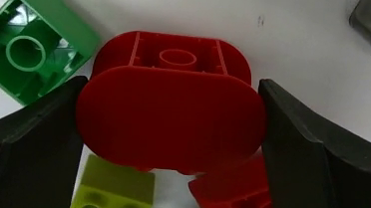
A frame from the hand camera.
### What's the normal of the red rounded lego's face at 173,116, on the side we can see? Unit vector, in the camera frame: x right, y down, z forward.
[0.00, 0.50, -0.87]

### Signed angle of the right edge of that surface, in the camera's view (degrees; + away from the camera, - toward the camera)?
-2

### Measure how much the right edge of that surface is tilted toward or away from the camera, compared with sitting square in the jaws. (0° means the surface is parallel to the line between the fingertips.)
1° away from the camera.

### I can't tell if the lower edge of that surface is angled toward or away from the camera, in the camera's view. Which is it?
Away from the camera.

